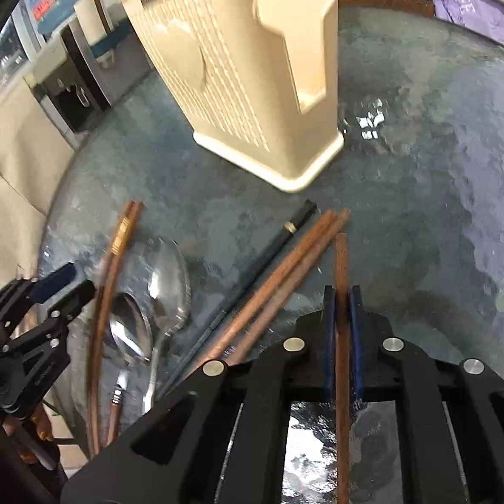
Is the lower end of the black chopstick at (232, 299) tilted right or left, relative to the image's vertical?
left
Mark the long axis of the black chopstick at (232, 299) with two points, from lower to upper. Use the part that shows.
(159, 398) and (313, 201)
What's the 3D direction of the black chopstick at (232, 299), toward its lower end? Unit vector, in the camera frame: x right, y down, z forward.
(-0.65, 0.76, -0.04)
